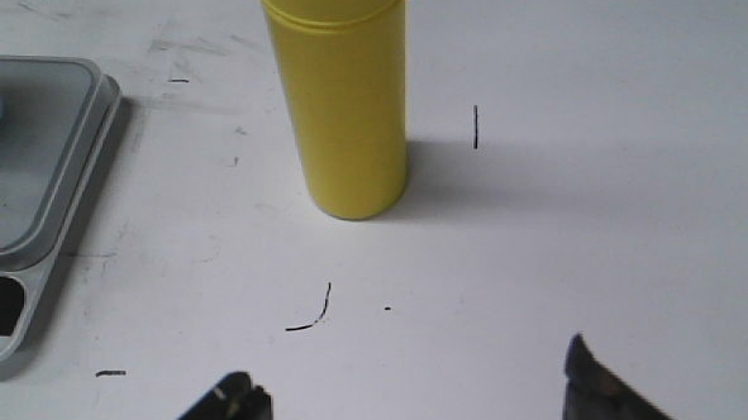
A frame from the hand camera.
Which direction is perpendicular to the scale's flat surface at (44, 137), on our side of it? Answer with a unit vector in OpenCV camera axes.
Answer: x=0.00, y=-0.56, z=-0.83
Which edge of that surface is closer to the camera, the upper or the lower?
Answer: lower
